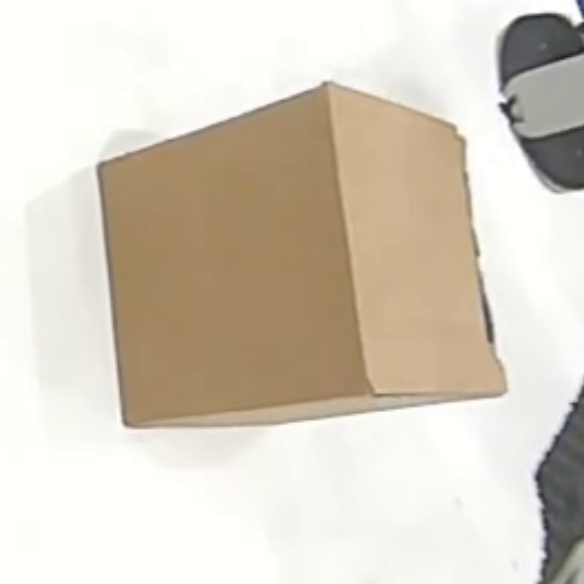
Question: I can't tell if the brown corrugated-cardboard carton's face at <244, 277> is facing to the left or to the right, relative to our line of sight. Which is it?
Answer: Left.

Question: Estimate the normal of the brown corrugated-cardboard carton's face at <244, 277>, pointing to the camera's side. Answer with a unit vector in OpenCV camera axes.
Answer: [-0.51, -0.02, -0.86]

